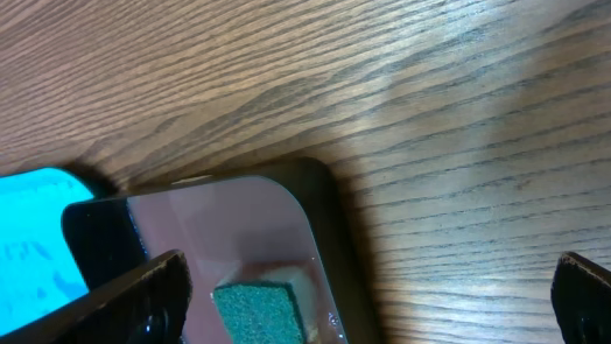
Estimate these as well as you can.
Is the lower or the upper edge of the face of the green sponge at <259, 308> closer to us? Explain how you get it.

Normal (right, down, forward): [-0.48, 0.34, -0.81]
Result: upper

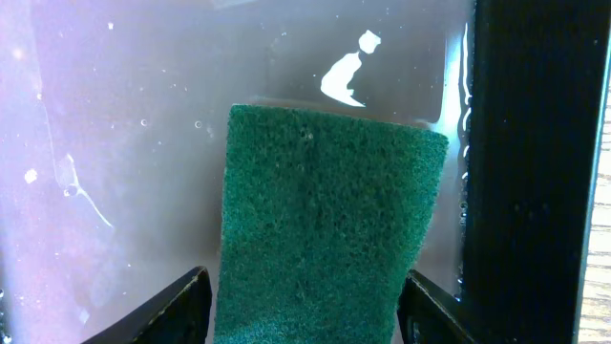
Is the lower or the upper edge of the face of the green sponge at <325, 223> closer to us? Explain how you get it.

Normal (right, down, forward): [-0.06, 0.15, -0.99]
Result: upper

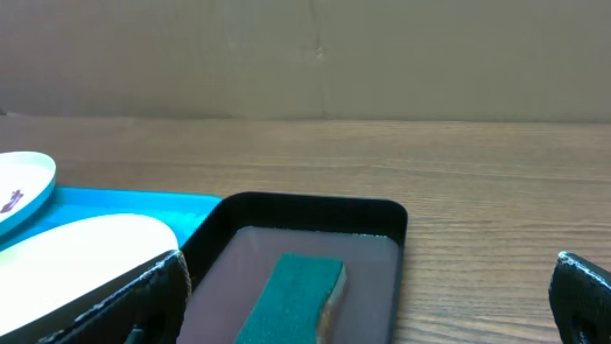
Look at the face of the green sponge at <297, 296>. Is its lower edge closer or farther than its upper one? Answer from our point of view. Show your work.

Normal (right, down, forward): [-0.10, -0.87, -0.48]
Result: closer

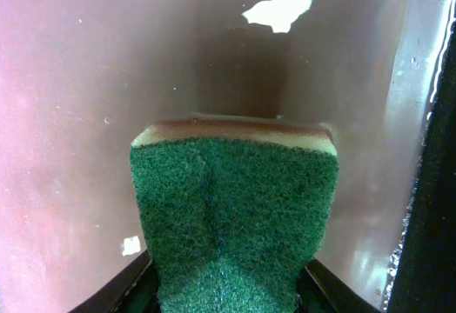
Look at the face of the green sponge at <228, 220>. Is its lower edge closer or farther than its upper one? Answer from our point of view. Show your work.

Normal (right, down, forward): [-0.07, 0.29, -0.95]
Result: farther

